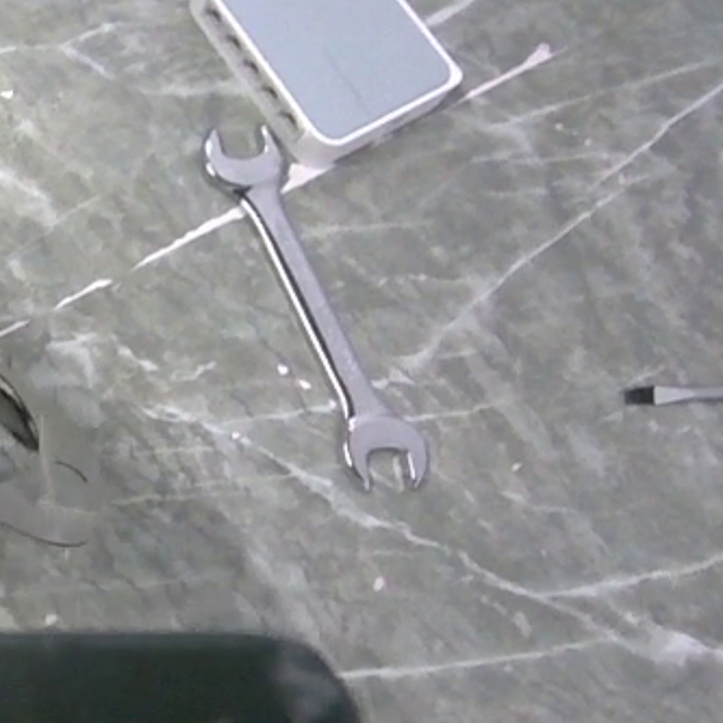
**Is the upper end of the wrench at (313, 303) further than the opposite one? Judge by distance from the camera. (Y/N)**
Y

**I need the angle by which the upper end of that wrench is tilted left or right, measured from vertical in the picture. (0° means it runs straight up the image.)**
25 degrees left

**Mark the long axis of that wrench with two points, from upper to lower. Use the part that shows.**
(230, 122) and (399, 492)

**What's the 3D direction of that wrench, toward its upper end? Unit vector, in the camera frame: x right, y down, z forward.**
(-0.38, -0.92, 0.10)

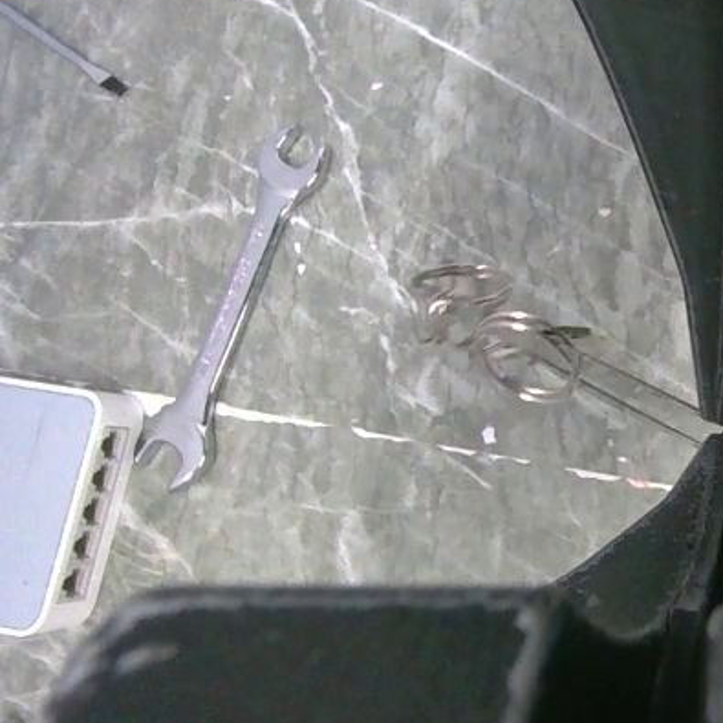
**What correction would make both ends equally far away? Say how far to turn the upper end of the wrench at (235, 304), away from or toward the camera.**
turn it 1 degree away from the camera

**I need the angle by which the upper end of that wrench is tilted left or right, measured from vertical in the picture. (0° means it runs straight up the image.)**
22 degrees right

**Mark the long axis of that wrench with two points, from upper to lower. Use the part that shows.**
(306, 131) and (160, 488)

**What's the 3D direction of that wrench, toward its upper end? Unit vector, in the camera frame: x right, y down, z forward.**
(0.33, -0.94, -0.04)

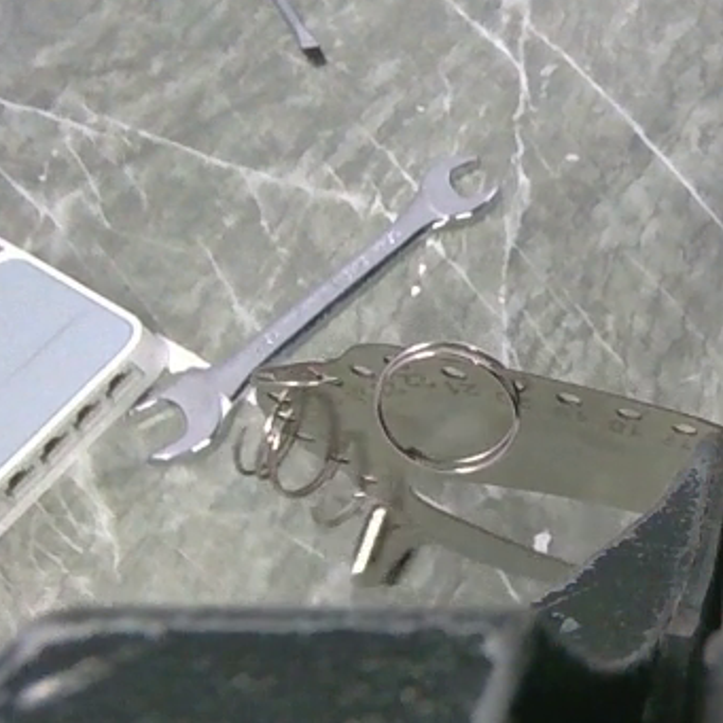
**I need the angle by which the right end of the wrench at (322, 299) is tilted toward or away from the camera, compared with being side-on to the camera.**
9 degrees away from the camera

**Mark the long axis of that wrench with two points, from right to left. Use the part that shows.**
(482, 167) and (141, 450)

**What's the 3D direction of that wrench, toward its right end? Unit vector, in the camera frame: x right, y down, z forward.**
(0.71, -0.69, 0.13)

